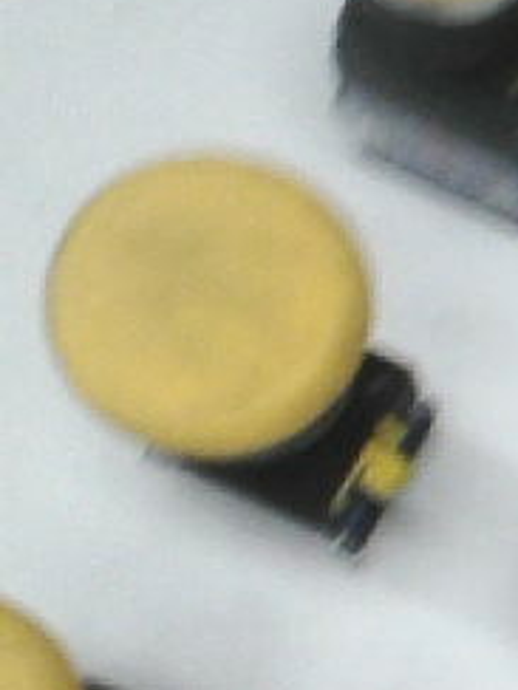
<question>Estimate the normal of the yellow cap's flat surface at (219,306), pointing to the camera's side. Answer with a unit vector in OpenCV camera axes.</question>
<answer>x=-0.20, y=-0.27, z=-0.94</answer>
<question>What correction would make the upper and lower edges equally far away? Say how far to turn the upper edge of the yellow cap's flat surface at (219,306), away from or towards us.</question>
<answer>Turn it 18° towards us</answer>
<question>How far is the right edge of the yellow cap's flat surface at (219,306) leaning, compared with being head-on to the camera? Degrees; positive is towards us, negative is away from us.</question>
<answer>13</answer>
